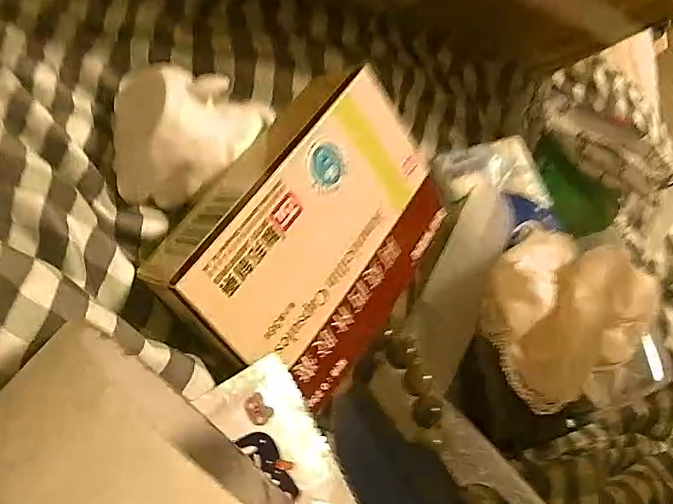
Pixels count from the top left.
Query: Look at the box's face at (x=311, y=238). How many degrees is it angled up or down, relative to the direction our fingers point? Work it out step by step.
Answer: Normal (right, down, forward): [0.65, 0.02, -0.76]
Fingers: [-0.32, -0.26, 0.91]
Result: Up by 14°.
